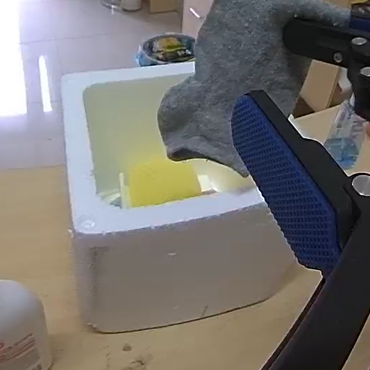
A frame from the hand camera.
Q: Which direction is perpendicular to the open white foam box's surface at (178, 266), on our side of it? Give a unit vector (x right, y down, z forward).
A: x=0.29, y=0.71, z=-0.64
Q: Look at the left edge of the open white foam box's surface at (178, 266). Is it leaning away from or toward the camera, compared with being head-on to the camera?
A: toward
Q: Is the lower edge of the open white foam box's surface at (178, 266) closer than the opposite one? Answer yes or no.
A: no
